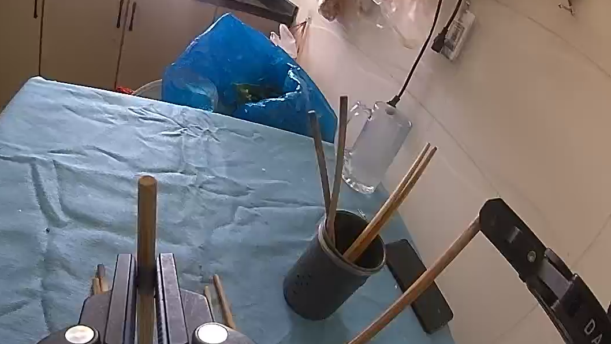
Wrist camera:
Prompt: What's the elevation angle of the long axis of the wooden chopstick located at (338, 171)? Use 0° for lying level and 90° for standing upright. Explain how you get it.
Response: Ends: lower (325, 245); upper (344, 95)
Axis, upper to lower (right, down, forward): (-0.08, 0.90, 0.42)
Up: (0.45, -0.75, -0.48)
Result: 67°.

